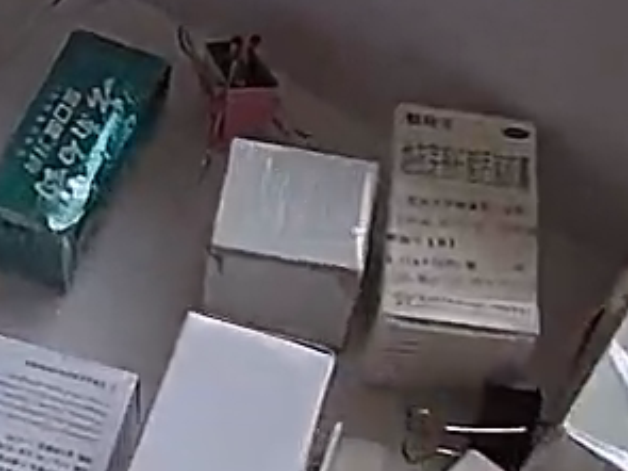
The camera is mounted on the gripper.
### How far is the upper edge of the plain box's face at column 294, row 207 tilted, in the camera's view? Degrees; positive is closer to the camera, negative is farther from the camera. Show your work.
Normal (right, down, forward): (0.12, -0.51, -0.86)
Result: -32

